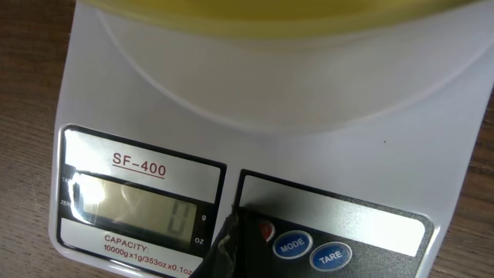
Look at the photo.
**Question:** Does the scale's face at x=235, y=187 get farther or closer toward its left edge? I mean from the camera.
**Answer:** farther

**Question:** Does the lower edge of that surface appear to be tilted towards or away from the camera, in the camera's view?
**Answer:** away

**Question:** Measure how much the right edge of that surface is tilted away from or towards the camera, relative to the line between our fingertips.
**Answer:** towards by 8 degrees

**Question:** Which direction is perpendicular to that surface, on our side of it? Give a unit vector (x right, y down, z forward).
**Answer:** [-0.15, 0.13, -0.98]

